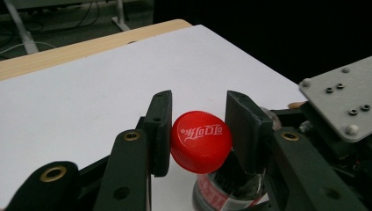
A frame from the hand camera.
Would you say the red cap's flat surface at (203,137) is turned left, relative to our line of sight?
No.

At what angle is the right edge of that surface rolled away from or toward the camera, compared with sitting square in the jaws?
7° away.

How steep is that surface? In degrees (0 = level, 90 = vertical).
3°.

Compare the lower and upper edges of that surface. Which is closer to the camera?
Lower.

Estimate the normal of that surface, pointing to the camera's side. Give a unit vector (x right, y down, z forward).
[0.12, -0.65, -0.75]

